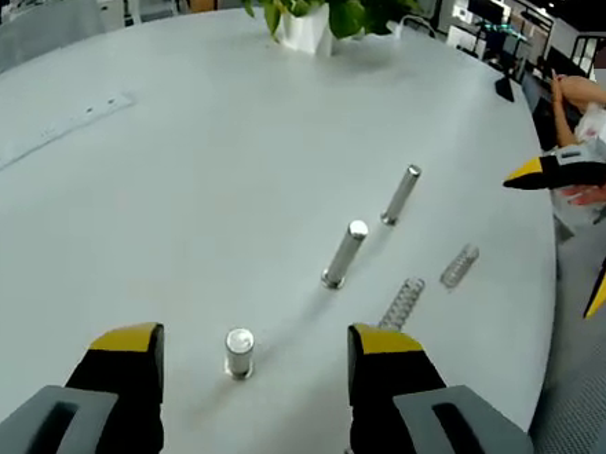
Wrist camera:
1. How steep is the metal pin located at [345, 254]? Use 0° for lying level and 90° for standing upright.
88°
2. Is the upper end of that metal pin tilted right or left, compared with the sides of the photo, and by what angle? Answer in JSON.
{"direction": "right", "degrees": 28}
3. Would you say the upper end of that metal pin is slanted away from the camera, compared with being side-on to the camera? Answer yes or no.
No
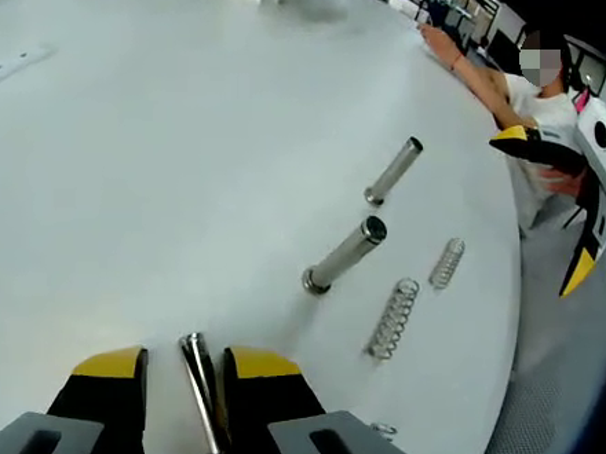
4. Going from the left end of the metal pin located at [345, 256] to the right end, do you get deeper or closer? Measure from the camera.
Closer
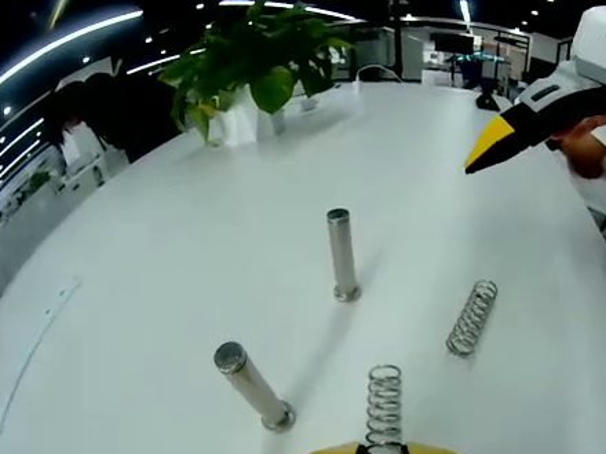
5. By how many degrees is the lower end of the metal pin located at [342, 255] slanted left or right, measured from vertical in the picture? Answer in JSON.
{"direction": "right", "degrees": 8}
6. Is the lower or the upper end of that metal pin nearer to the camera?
The upper end
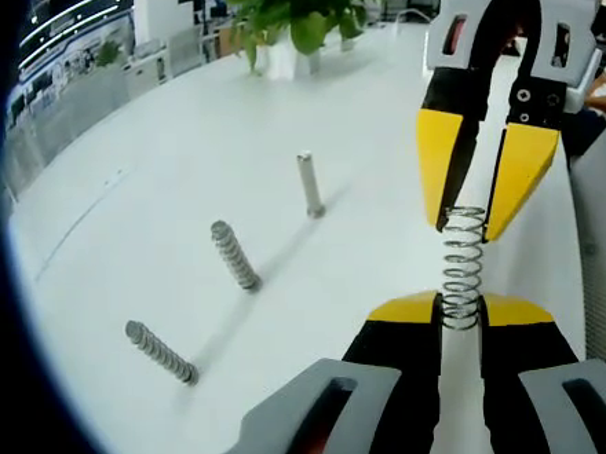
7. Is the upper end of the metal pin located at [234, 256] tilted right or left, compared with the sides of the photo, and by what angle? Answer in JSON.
{"direction": "left", "degrees": 29}
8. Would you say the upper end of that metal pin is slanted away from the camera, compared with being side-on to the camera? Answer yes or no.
No
